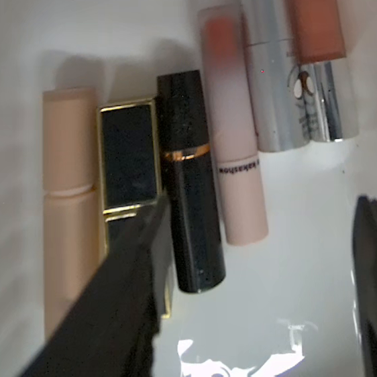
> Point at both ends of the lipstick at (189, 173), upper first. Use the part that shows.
(179, 72) and (201, 291)
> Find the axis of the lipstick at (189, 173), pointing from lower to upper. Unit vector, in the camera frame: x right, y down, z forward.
x=-0.15, y=-0.97, z=-0.20
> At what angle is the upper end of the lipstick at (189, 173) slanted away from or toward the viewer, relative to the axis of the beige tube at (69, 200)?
3° away
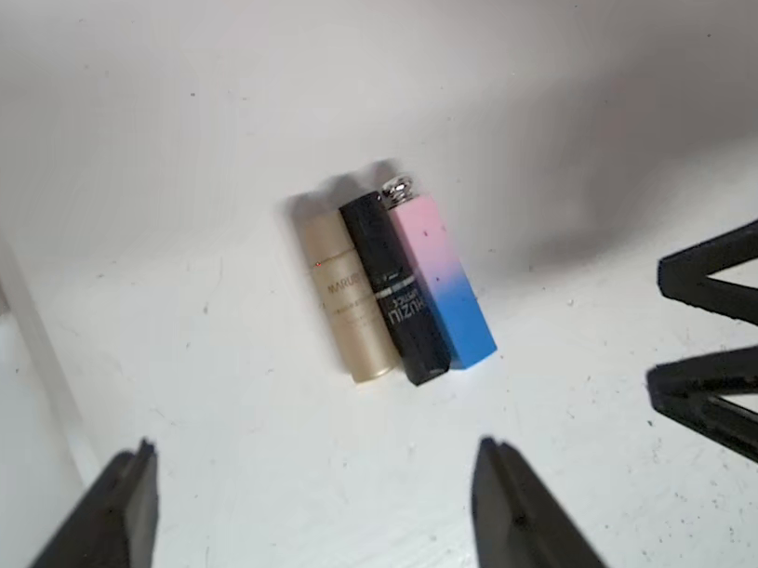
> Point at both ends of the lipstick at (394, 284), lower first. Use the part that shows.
(433, 377) and (358, 197)
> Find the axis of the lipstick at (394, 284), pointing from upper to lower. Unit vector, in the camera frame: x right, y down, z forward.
x=0.40, y=0.91, z=0.07
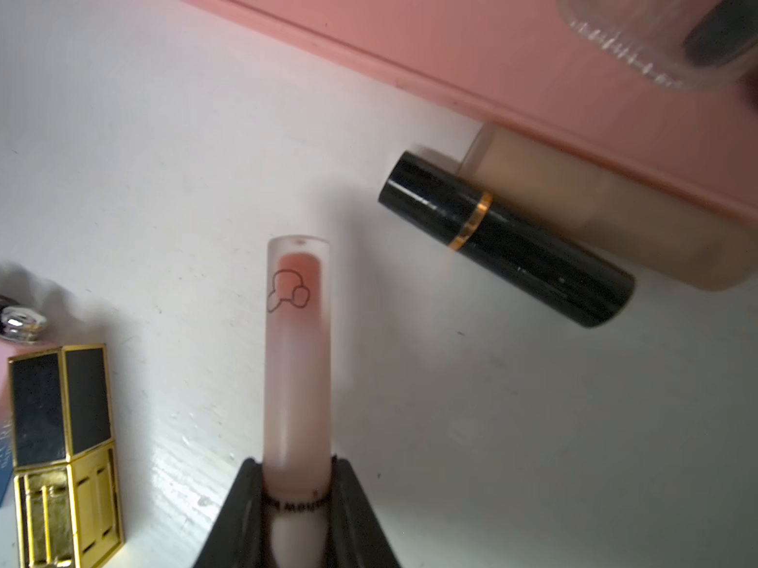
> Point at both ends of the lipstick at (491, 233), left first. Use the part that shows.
(391, 172) and (618, 311)
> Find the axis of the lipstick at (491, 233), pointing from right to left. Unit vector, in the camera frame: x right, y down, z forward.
x=-0.84, y=-0.54, z=-0.09
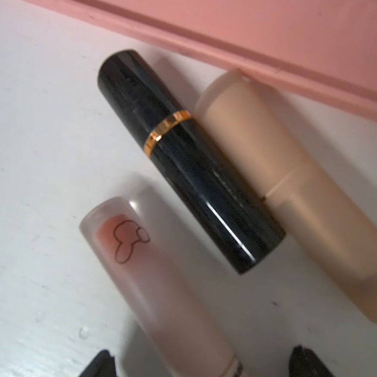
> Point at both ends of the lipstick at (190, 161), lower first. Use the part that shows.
(264, 257) and (109, 57)
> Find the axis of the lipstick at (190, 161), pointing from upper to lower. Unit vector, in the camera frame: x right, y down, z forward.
x=0.62, y=0.76, z=-0.19
